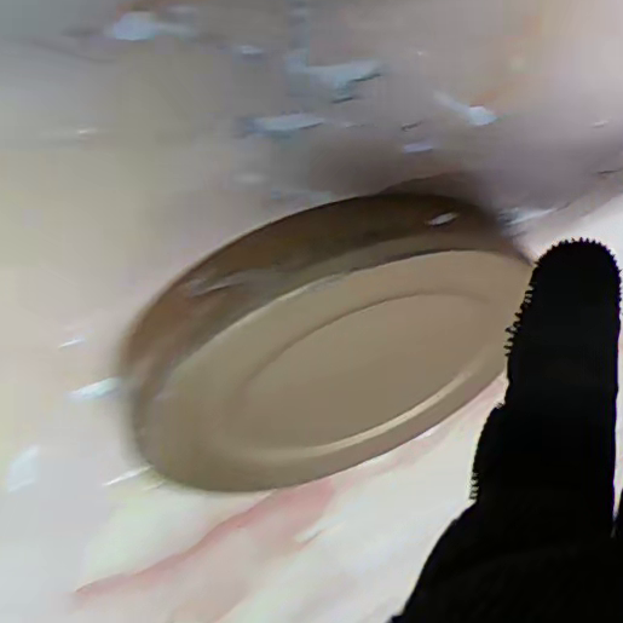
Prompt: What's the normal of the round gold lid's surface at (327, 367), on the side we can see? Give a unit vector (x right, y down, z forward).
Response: x=0.28, y=0.72, z=-0.64

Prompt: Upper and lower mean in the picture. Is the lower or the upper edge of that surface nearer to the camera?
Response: Upper

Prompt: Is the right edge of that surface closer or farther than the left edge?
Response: Farther

